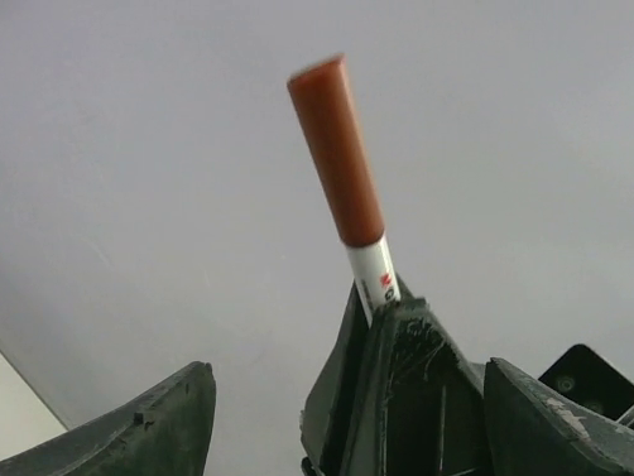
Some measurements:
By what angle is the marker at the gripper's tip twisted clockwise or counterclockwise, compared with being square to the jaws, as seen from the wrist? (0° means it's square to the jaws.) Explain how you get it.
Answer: Ends: upper (311,64); lower (388,316)
Axis, lower to upper (right, down, forward): x=-0.29, y=-0.78, z=-0.56
Fingers: x=0.04, y=-0.69, z=0.72
Result: Counterclockwise by 14°
